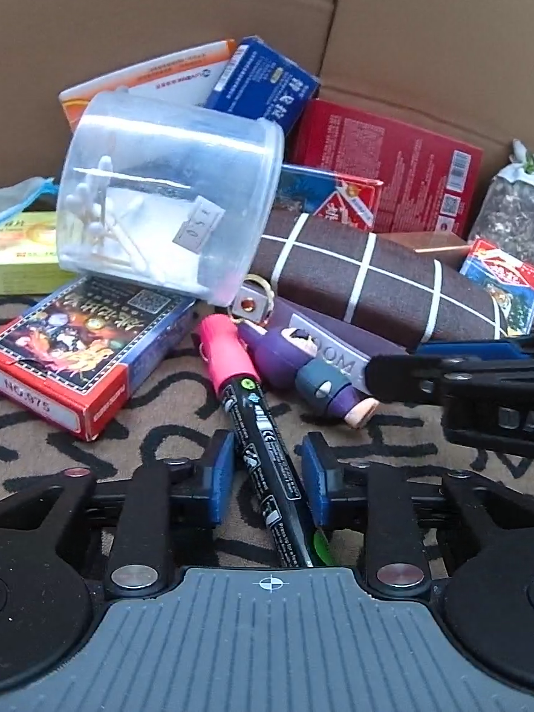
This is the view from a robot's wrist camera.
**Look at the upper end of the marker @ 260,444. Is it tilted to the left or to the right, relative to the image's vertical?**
Left.

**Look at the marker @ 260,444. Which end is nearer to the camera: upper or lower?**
Lower.

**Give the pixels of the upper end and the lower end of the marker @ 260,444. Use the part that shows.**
210,314 and 313,571

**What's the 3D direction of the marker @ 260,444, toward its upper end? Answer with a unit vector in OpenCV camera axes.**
x=-0.29, y=-0.58, z=0.76

